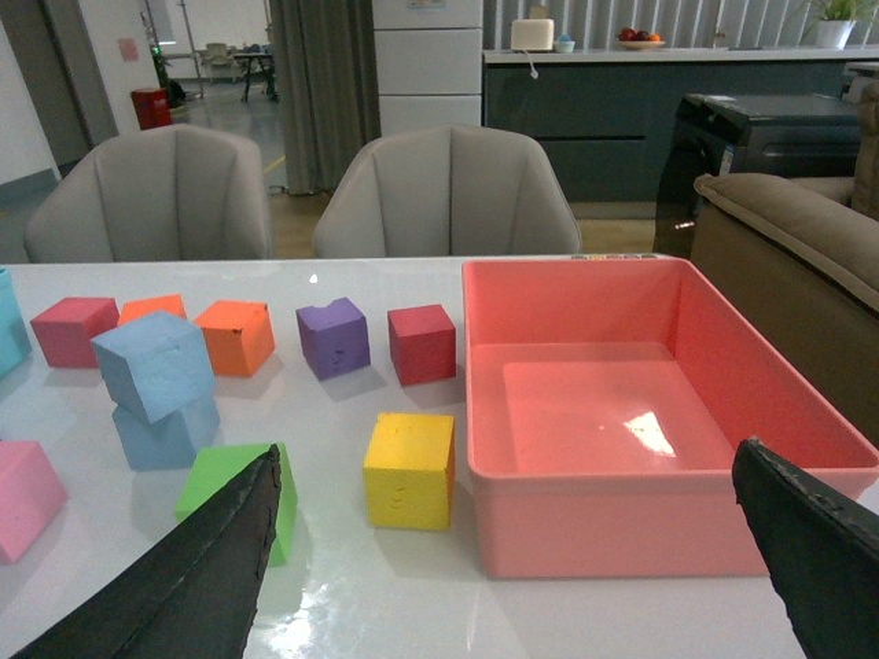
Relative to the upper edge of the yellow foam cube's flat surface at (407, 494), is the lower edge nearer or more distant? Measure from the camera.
more distant
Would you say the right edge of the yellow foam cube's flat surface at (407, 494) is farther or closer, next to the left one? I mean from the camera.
closer
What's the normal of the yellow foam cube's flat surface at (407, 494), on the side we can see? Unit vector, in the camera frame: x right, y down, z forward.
[-0.15, 0.49, -0.86]
